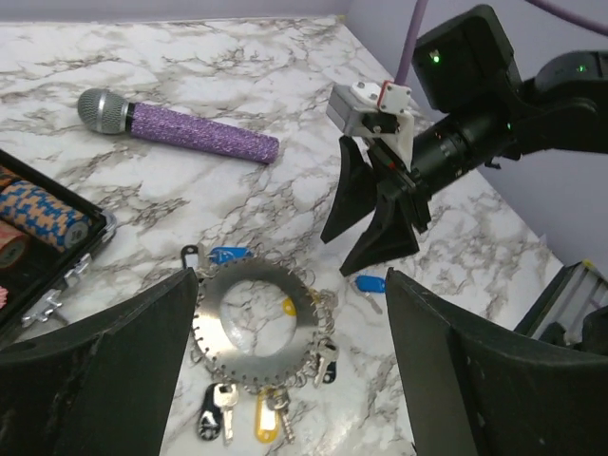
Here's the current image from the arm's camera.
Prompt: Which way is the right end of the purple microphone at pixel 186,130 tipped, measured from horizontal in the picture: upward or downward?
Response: downward

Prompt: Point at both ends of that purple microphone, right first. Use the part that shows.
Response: 278,153 and 77,104

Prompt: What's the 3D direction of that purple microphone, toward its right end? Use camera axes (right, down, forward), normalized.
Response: (0.89, 0.14, 0.42)

